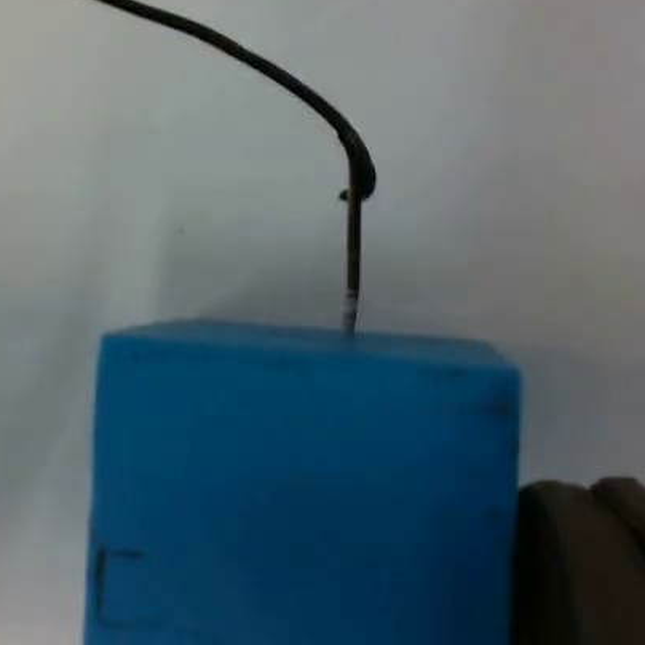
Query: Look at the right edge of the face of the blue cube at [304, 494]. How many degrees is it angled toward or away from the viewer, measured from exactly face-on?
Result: 5° toward the viewer
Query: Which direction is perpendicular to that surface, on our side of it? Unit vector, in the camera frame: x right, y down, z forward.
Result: [-0.07, 0.01, -1.00]
